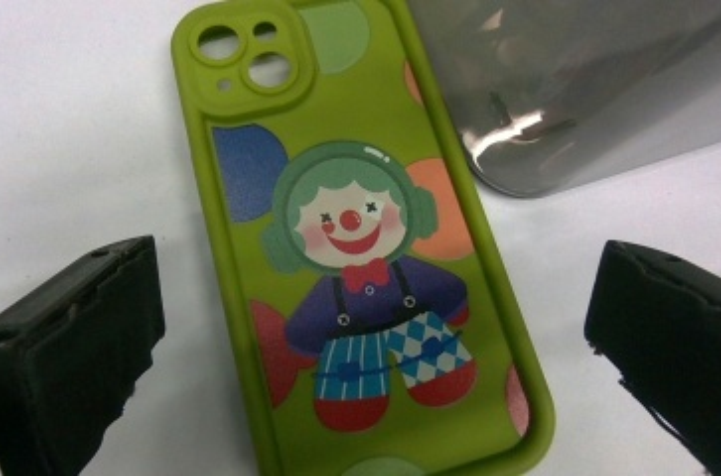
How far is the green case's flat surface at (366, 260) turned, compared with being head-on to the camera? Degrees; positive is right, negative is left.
7

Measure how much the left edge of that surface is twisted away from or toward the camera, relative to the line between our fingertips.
Toward by 2°.

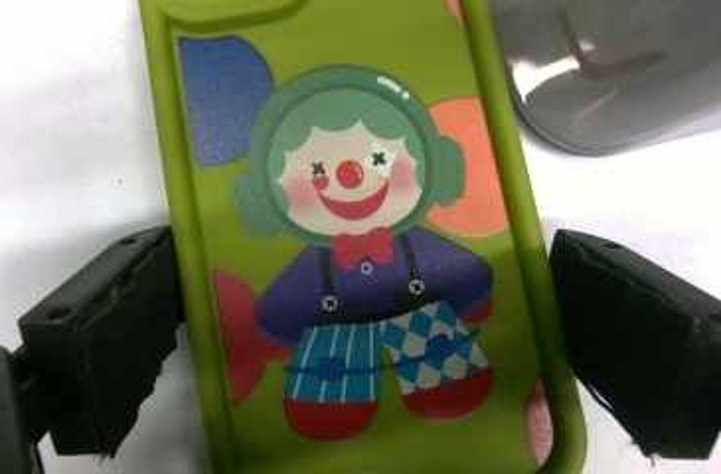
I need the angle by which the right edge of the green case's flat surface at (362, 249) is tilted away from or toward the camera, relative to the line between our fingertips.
0°.

